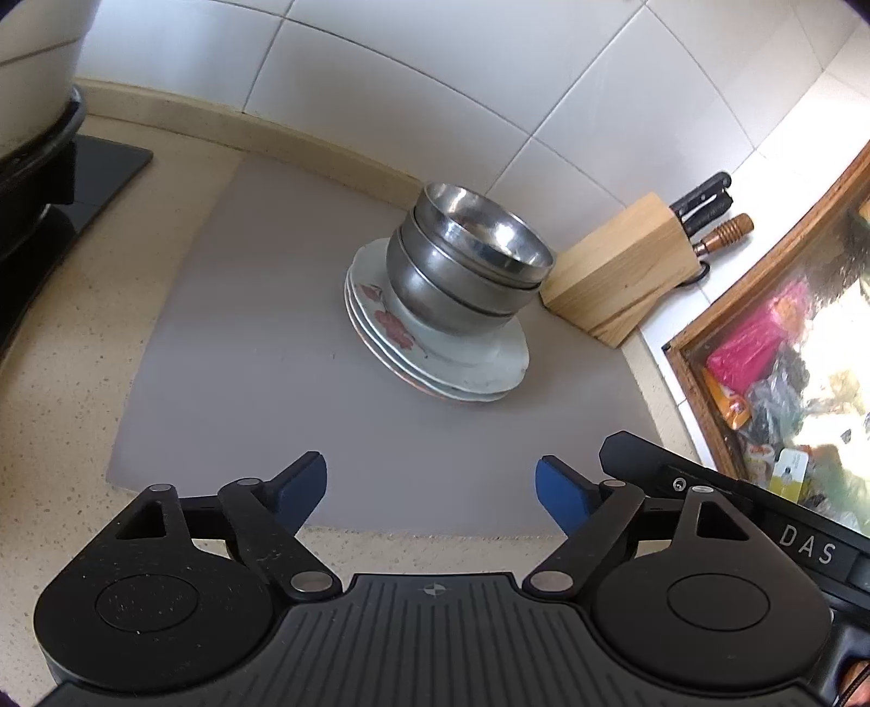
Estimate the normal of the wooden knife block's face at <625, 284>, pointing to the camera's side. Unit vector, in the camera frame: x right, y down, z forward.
[0.00, 0.72, -0.70]
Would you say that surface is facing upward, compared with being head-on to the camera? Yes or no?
No.
